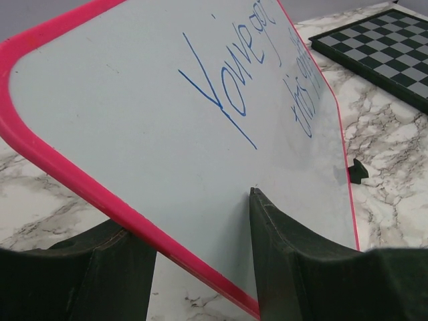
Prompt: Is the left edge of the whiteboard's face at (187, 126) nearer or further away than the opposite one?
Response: nearer

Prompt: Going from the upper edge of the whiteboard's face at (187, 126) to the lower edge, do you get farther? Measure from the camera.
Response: no

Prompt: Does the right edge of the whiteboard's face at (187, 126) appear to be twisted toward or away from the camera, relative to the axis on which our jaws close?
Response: away from the camera

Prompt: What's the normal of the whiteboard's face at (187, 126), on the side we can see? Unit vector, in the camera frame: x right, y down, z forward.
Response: (0.74, -0.31, -0.60)

